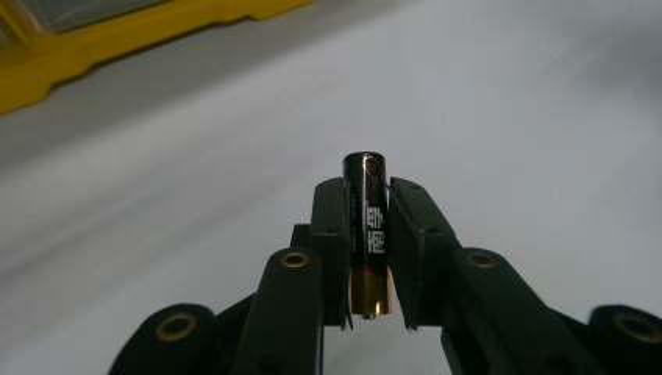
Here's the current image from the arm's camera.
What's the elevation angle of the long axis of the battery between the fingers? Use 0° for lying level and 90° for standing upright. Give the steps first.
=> Ends: upper (367, 152); lower (370, 318)
Axis, lower to upper (right, down, forward): [0.01, -0.96, 0.26]
Up: [0.10, -0.48, -0.87]
Result: 14°
